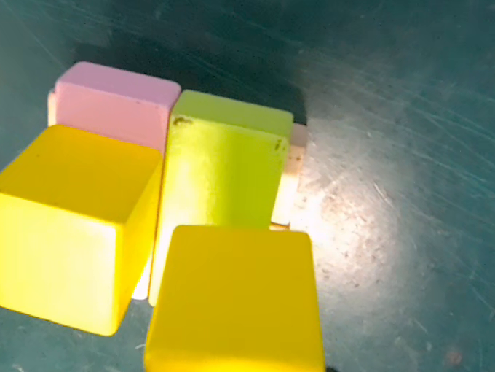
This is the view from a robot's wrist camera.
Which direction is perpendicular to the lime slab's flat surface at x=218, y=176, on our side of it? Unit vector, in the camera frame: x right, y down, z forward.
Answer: x=-0.09, y=0.49, z=-0.87
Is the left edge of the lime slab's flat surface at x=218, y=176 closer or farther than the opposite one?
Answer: Farther.
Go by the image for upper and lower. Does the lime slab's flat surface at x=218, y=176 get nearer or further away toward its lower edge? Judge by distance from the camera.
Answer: Further away.
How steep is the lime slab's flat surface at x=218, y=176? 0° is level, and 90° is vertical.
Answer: 3°.
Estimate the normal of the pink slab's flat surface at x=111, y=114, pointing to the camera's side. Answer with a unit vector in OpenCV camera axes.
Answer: x=-0.10, y=0.42, z=-0.90
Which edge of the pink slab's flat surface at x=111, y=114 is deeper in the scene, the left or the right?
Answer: Left.
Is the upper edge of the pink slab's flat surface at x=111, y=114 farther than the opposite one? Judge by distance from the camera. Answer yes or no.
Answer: No.
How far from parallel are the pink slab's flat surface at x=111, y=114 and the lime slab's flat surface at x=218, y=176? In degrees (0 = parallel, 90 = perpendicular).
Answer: 4°.
